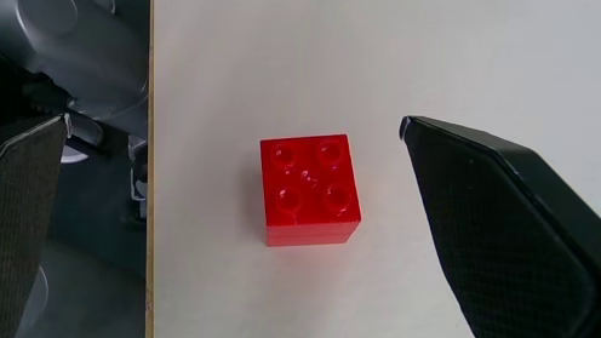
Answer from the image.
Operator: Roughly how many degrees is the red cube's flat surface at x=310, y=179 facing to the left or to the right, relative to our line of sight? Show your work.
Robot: Normal (right, down, forward): (0.04, -0.30, -0.95)
Result: 4 degrees right
